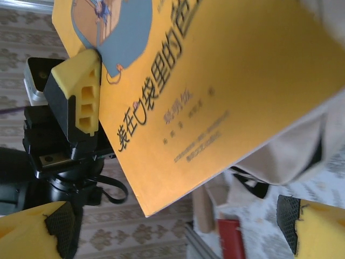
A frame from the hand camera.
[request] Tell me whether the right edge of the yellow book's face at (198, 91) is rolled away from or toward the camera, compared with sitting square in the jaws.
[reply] Toward.
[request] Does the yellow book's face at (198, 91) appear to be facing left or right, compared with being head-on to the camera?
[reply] Left.
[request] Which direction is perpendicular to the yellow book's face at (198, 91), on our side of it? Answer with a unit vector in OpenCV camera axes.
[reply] (-0.71, 0.16, -0.69)
